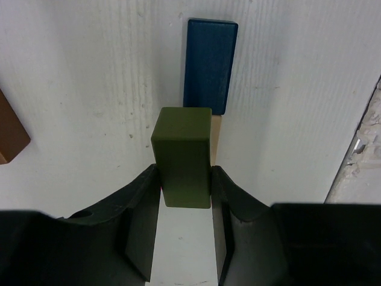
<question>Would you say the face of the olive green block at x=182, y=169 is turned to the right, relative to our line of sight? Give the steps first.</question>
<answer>Normal (right, down, forward): x=-0.11, y=0.63, z=-0.77
Result: no</answer>
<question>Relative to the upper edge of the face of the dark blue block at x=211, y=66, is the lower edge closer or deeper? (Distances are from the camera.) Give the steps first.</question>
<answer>Normal (right, down, forward): x=-0.02, y=0.51, z=-0.86
Result: deeper</answer>
